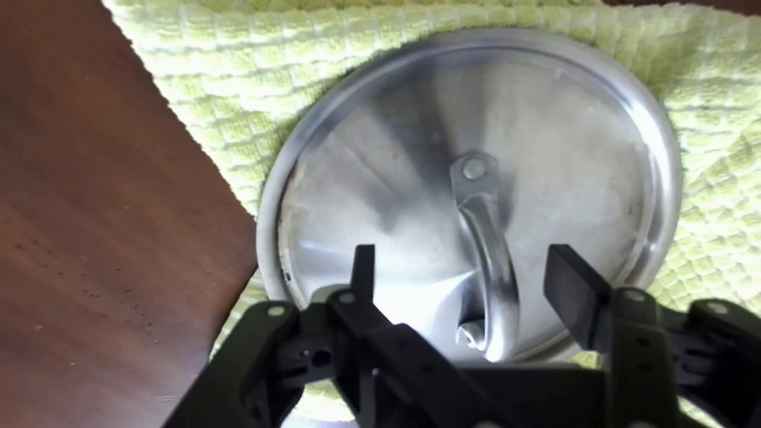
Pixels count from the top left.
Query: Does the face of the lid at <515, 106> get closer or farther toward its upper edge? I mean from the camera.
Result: closer
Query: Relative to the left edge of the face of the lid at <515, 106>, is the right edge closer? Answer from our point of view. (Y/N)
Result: N
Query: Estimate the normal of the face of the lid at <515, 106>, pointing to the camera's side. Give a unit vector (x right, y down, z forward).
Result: (0.10, 0.44, -0.89)
